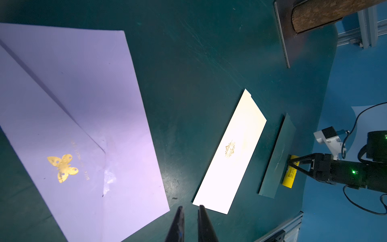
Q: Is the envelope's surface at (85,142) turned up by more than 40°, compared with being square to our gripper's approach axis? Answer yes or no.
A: no
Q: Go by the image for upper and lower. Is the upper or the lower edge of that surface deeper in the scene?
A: the lower edge
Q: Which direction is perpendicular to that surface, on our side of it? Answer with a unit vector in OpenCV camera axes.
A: [0.56, 0.12, -0.82]
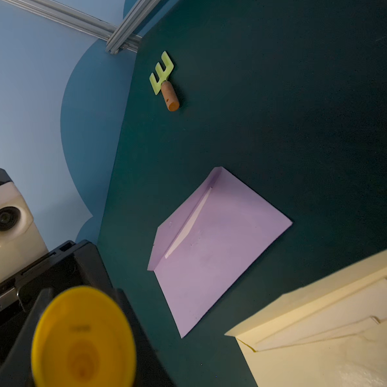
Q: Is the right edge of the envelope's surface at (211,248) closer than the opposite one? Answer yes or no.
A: yes
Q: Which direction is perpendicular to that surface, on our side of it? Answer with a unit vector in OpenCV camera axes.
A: [-0.71, -0.18, -0.68]
